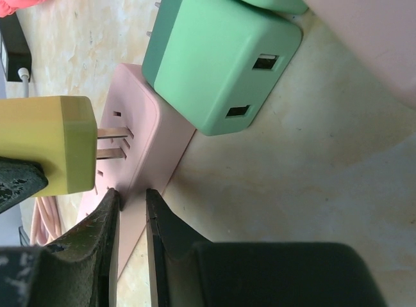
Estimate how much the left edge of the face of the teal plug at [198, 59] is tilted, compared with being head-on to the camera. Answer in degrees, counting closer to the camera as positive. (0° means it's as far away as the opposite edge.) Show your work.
Normal (right, down, forward): [-0.64, 0.16, -0.75]
Result: -42

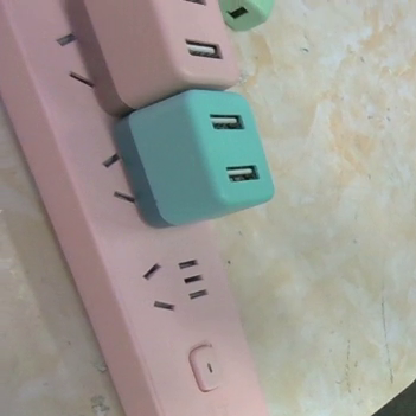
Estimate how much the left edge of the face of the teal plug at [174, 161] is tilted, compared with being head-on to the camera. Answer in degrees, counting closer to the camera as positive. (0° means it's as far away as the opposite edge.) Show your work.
Normal (right, down, forward): [-0.75, 0.14, -0.64]
Result: -52

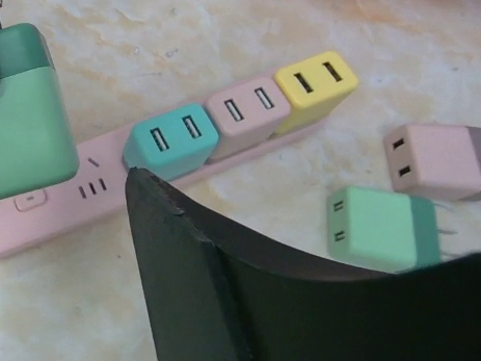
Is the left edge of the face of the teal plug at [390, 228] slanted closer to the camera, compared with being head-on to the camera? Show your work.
Normal (right, down, forward): [0.29, -0.32, -0.90]
Result: Yes.

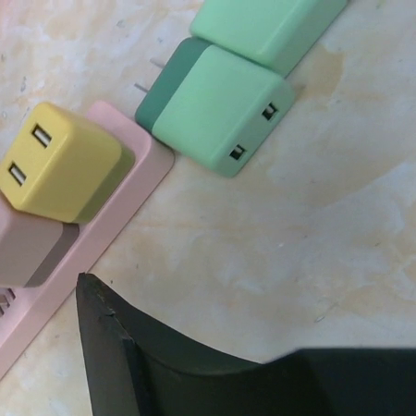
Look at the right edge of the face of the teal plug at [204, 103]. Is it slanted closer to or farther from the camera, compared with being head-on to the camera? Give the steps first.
Normal (right, down, forward): [-0.32, -0.13, -0.94]
Result: Closer.

